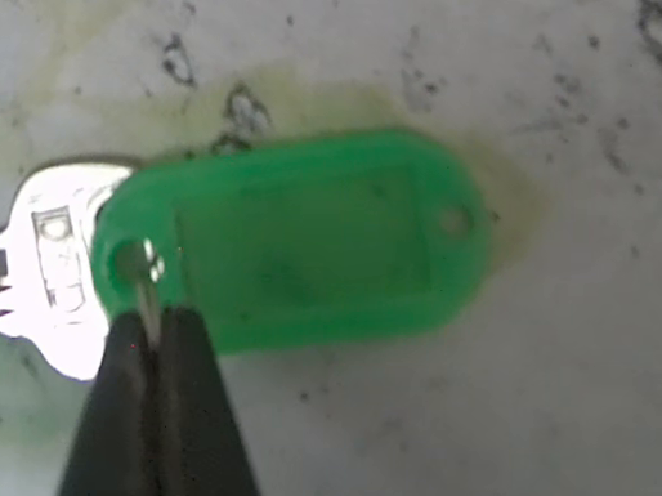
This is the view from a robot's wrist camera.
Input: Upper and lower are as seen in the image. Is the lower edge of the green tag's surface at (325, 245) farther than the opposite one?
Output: yep
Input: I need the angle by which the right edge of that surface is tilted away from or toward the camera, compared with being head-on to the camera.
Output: 0 deg
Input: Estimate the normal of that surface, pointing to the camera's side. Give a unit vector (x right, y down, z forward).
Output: [0.00, 0.37, -0.93]
